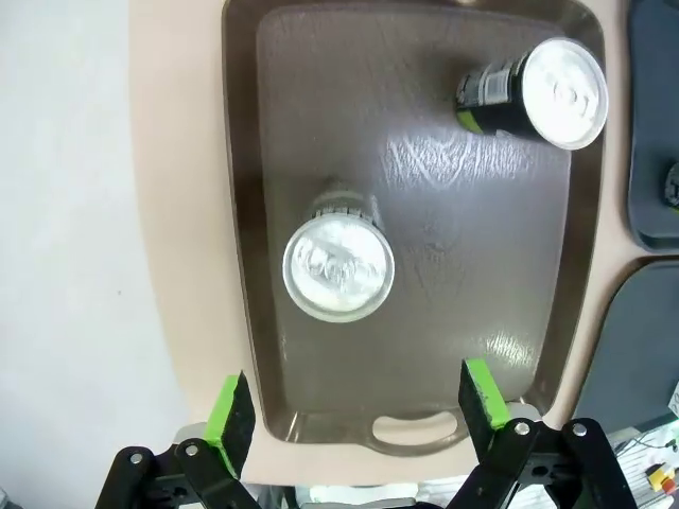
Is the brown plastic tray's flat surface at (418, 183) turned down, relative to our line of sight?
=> Yes
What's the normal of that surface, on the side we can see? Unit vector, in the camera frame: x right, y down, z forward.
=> (0.01, 0.33, -0.95)
